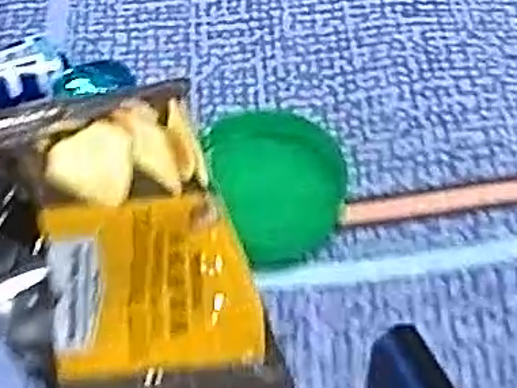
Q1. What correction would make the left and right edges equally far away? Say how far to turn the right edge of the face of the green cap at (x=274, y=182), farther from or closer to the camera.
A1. turn it farther from the camera by 5°

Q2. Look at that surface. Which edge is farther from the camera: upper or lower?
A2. the upper edge

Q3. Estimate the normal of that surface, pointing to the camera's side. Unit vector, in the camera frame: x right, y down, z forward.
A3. [-0.09, -0.48, -0.87]

